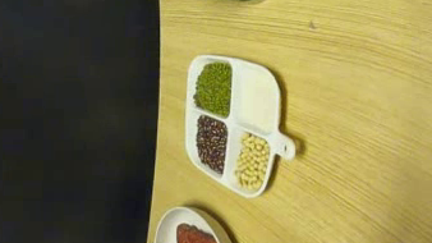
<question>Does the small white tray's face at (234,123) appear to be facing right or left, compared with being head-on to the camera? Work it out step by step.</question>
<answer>Normal (right, down, forward): x=-0.80, y=0.10, z=-0.60
Result: Left</answer>
